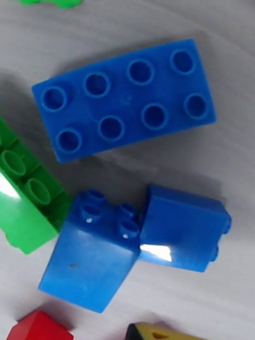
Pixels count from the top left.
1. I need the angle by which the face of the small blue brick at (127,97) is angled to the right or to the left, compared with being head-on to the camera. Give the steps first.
Normal (right, down, forward): [-0.02, 0.24, -0.97]
Result: 1 degree to the left
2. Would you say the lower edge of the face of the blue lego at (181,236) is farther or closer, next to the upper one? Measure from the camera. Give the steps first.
Normal (right, down, forward): [0.00, 0.28, -0.96]
Result: farther
